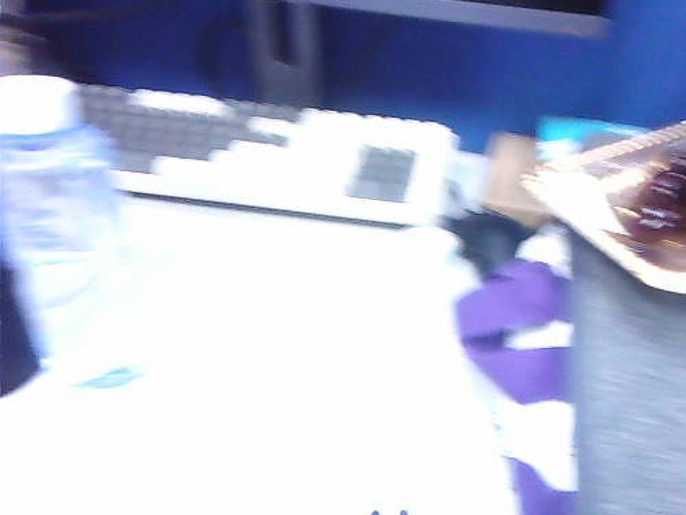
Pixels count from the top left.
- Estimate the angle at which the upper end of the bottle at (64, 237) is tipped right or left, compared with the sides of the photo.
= 7° left
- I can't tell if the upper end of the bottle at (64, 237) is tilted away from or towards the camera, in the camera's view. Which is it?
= towards the camera
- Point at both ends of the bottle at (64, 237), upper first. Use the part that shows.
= (44, 75) and (83, 392)
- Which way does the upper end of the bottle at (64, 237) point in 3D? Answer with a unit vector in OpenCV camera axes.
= x=0.19, y=-0.72, z=-0.67
